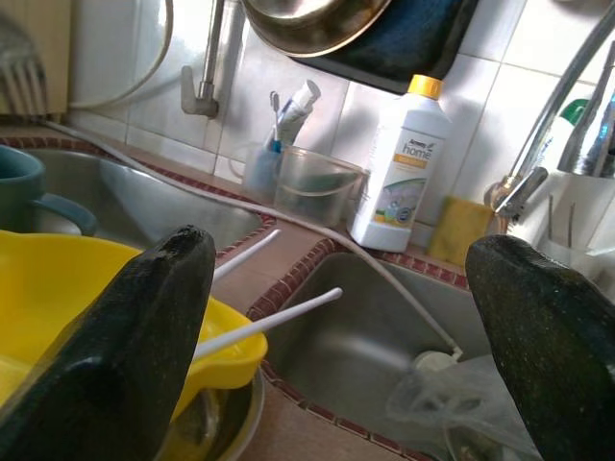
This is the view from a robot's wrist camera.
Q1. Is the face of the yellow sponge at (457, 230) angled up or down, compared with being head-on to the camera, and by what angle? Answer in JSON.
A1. {"direction": "down", "degrees": 9}

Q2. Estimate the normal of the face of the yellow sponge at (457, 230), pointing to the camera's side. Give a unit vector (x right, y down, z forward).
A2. (-0.29, 0.16, -0.94)

